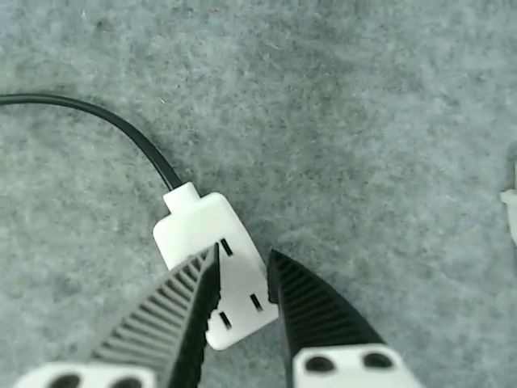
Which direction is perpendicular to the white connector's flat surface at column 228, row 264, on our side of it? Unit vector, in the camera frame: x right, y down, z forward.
[0.08, -0.01, -1.00]
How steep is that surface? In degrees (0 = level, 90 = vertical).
5 deg.
